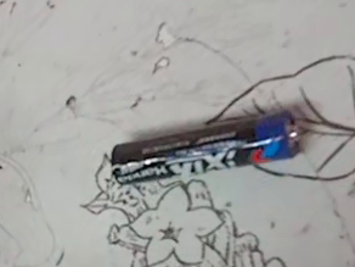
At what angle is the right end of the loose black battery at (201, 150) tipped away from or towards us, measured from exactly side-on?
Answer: towards us by 22 degrees
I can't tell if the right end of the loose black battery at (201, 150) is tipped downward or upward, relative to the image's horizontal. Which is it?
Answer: upward
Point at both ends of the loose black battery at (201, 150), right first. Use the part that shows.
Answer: (301, 133) and (108, 166)
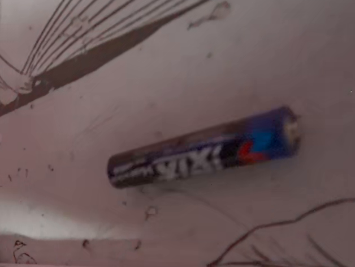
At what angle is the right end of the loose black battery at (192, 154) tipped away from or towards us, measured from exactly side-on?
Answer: towards us by 30 degrees
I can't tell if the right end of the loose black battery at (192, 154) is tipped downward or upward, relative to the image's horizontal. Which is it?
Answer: upward
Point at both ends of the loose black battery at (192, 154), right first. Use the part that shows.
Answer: (300, 128) and (107, 174)
